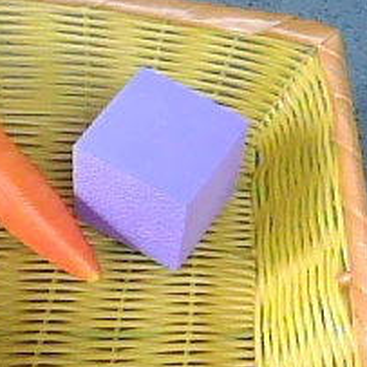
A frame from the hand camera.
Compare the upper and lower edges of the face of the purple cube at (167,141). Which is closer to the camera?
the lower edge

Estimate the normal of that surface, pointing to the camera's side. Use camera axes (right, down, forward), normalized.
(0.10, -0.57, -0.81)

